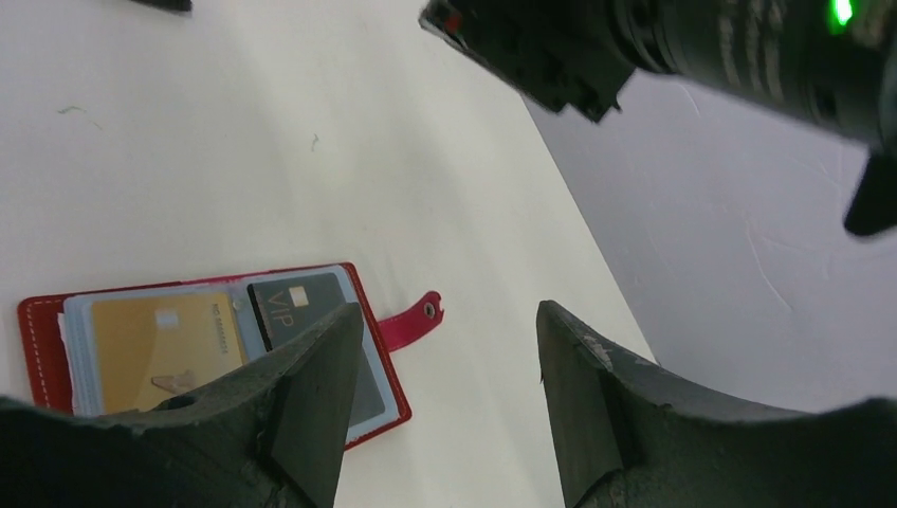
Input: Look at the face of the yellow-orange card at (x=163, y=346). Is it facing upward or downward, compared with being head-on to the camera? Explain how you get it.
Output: Normal (right, down, forward): (0.66, -0.46, -0.59)
Result: up
